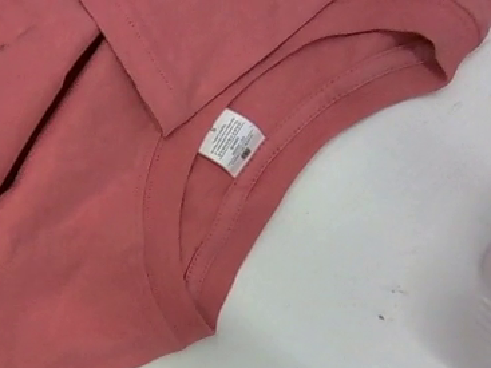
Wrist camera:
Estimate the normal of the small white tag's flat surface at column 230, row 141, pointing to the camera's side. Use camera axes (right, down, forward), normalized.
x=0.28, y=-0.06, z=-0.96
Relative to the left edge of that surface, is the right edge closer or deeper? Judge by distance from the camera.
Deeper
